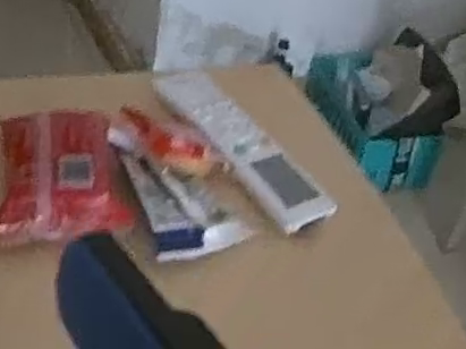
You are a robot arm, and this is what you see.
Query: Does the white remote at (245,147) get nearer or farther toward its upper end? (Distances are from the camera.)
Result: Farther.
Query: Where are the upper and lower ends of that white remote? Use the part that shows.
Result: (166,67) and (319,230)
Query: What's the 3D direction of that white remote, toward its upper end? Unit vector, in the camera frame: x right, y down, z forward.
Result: x=-0.57, y=-0.60, z=0.57
